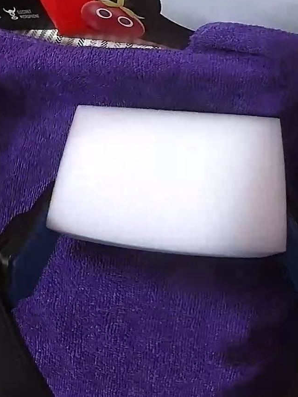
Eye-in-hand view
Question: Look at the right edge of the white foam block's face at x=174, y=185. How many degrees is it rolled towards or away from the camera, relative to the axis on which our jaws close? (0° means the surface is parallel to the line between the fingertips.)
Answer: 4 deg towards

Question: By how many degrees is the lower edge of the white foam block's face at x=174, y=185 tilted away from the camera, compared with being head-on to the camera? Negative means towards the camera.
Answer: -12

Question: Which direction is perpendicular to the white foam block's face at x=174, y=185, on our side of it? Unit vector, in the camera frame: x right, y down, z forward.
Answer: (-0.12, -0.17, -0.98)

